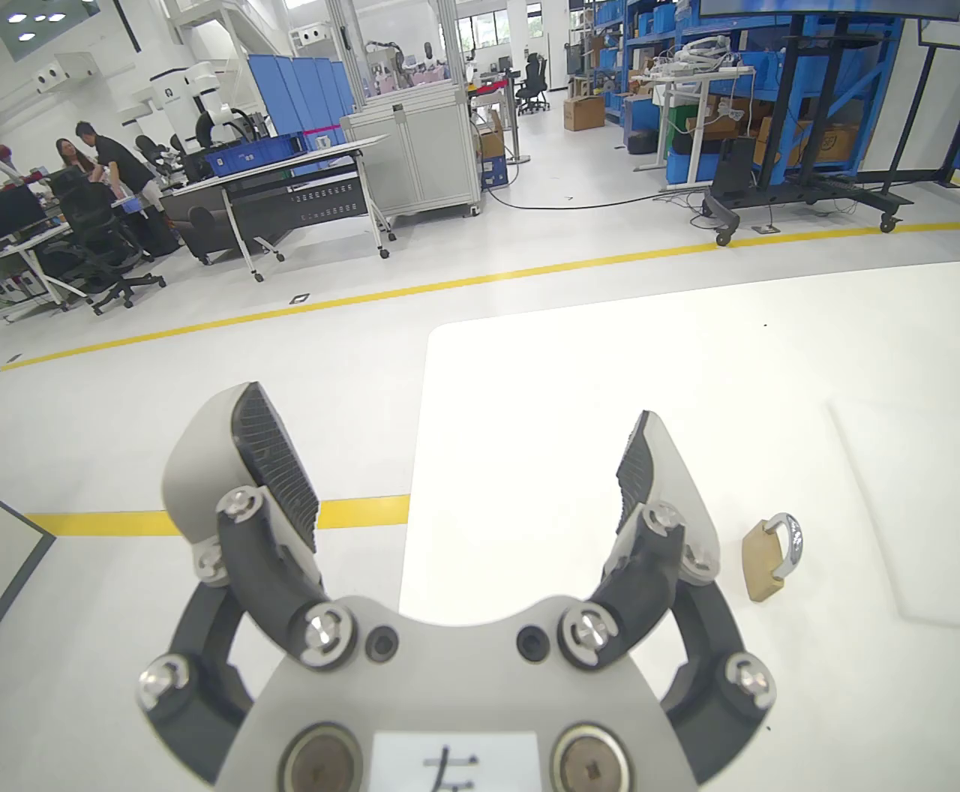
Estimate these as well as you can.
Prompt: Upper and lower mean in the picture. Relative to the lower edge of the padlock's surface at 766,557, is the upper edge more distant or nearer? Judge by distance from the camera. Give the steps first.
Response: Normal (right, down, forward): (-0.97, -0.16, 0.21)
Result: More distant.

